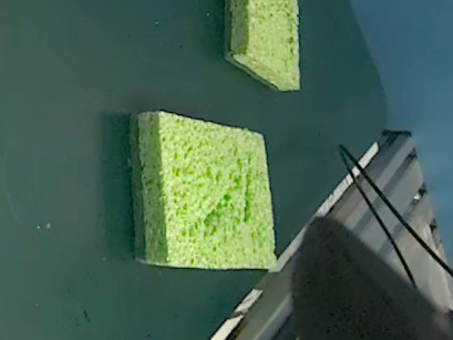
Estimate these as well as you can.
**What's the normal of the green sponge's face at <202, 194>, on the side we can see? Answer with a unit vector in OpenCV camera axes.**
x=0.88, y=-0.05, z=-0.48

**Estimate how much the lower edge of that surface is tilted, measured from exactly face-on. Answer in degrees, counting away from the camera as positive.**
-4

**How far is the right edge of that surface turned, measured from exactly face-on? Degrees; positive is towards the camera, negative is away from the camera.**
-60

